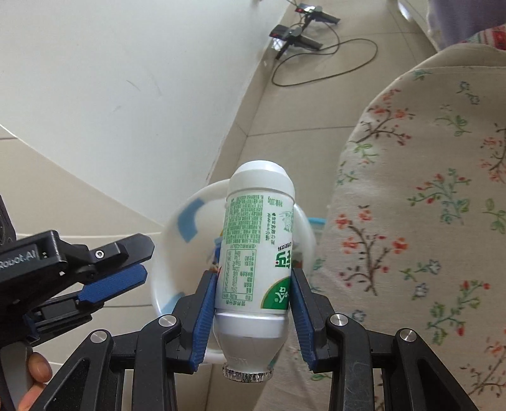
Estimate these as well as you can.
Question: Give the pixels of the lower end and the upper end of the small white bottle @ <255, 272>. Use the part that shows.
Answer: <245, 381> and <265, 160>

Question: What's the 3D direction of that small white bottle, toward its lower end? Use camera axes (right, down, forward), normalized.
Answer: [-0.09, 0.94, -0.34]

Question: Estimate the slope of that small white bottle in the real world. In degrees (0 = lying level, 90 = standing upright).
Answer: 4°.

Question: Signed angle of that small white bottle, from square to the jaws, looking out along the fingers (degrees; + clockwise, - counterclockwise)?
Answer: 6

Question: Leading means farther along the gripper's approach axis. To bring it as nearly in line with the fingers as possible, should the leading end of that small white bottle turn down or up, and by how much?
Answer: Turn it 57° down.

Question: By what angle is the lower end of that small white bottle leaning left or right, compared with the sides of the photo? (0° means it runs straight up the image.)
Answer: 5° left.

